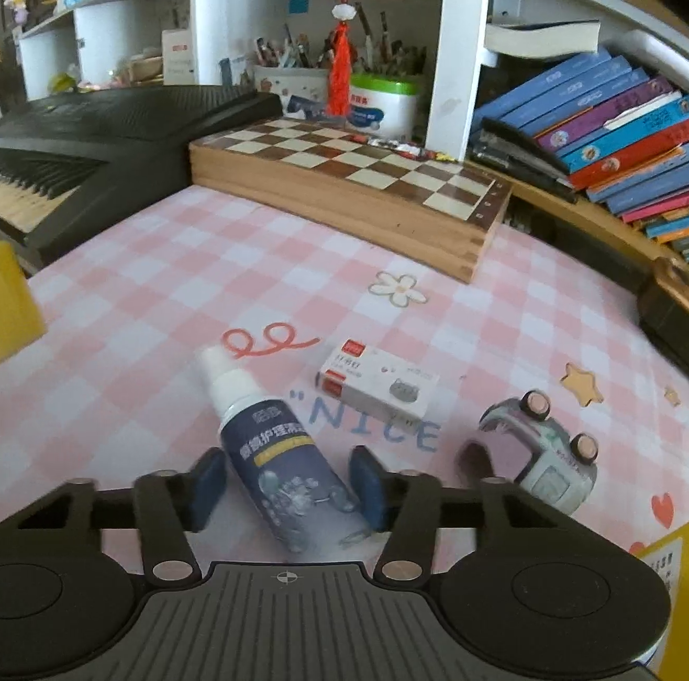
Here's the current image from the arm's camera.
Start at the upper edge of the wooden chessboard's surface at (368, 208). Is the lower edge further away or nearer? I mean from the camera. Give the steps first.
Normal (right, down, forward): x=-0.49, y=0.52, z=-0.71
Result: Further away.
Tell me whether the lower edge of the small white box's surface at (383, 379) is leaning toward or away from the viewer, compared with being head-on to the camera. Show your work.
Normal (right, down, forward): x=0.10, y=-0.67, z=-0.74
Result: Toward.
